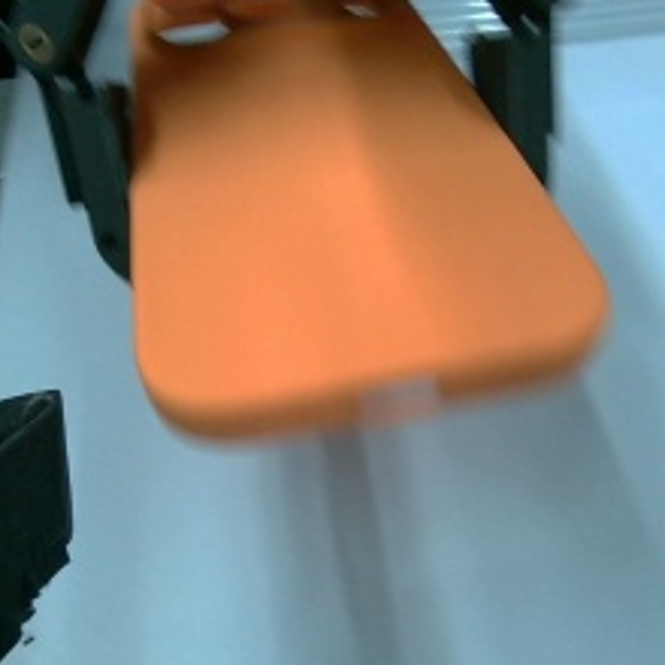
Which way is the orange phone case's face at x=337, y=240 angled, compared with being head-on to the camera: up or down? up
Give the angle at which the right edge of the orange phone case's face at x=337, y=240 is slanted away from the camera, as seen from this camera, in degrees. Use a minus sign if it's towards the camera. -5
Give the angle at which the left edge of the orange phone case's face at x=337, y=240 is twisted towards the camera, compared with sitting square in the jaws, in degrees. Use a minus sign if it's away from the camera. -5
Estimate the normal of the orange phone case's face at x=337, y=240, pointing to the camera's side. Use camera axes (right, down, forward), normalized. (-0.07, -0.58, -0.81)
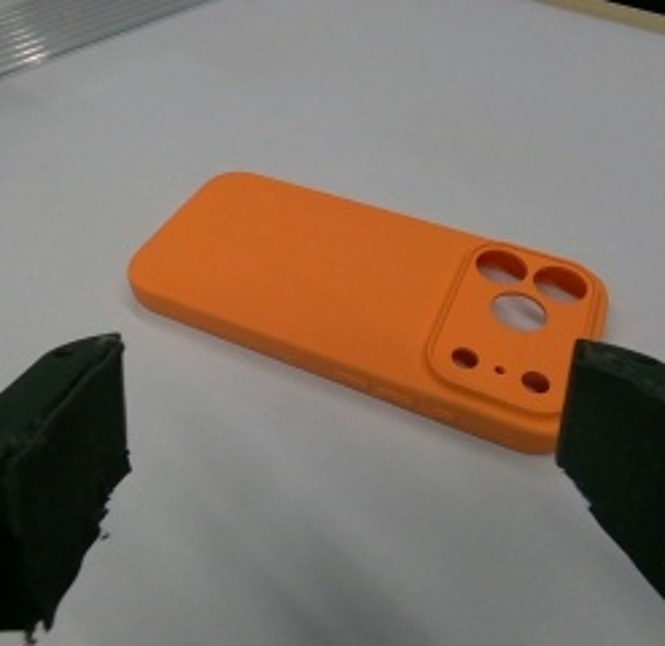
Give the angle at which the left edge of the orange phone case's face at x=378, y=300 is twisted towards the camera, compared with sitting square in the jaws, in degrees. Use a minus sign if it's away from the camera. -3
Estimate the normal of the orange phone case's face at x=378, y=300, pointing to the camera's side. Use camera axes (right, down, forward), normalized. (0.02, -0.66, -0.75)
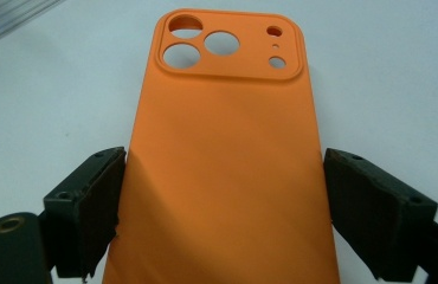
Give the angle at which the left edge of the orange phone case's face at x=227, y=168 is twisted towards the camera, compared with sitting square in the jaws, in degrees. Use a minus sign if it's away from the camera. -2
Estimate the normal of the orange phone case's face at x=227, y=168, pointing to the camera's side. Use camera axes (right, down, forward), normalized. (0.06, -0.41, -0.91)
